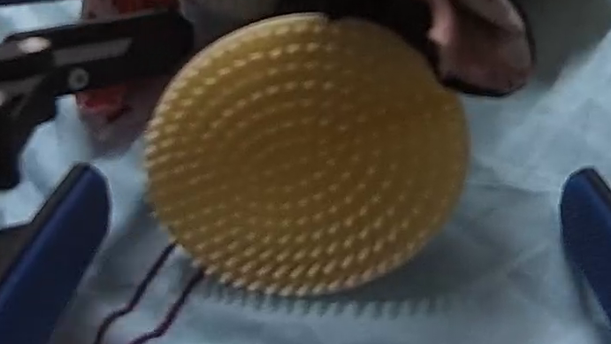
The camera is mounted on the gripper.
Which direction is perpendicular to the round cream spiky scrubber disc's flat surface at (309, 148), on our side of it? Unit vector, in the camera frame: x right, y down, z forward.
[-0.15, 0.30, -0.94]
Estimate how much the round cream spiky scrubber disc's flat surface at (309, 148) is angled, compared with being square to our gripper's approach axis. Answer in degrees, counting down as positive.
-12
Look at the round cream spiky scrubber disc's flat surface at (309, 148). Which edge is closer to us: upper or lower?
the upper edge
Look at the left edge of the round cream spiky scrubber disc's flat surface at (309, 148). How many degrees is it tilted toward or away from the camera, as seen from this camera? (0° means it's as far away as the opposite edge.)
9° away from the camera
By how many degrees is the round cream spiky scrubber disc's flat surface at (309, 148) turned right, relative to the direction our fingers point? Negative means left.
-6
